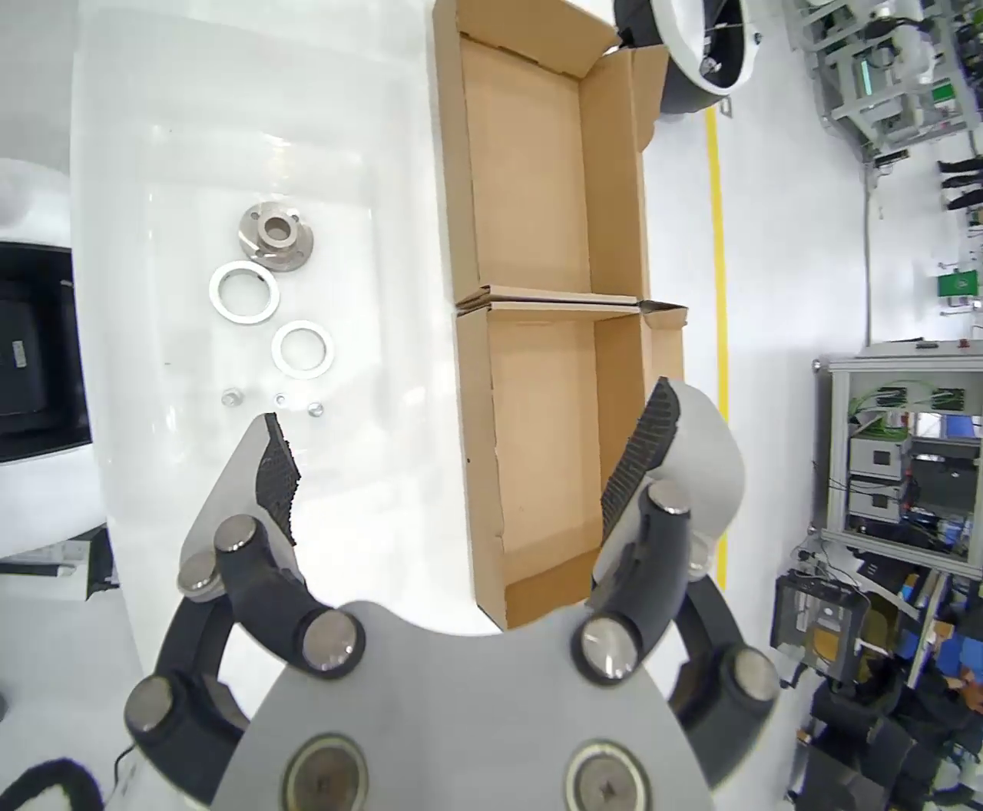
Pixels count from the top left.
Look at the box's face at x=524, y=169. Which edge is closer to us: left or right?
The left edge.
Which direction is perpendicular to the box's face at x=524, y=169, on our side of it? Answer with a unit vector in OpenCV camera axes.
x=0.52, y=0.05, z=-0.86
